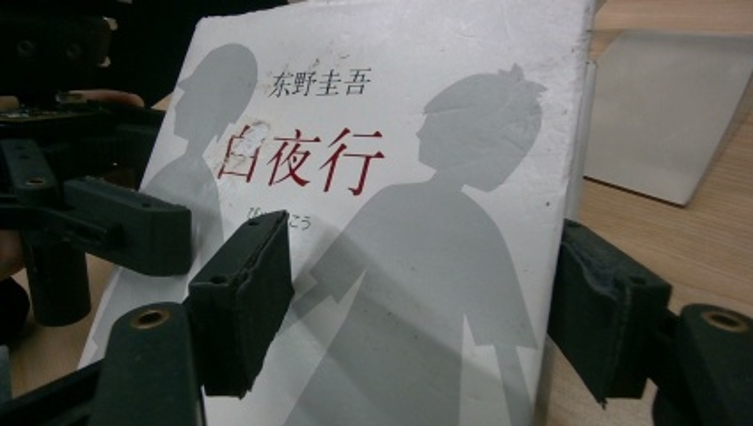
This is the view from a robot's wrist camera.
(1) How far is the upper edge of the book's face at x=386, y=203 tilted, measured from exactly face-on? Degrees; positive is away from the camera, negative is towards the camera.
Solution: 16
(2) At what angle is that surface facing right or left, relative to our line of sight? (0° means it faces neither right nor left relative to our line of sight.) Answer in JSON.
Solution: {"direction": "left", "degrees": 24}
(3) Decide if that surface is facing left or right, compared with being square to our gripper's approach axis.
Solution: Left.
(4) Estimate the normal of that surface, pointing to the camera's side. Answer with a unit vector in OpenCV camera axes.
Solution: [-0.41, -0.24, -0.88]
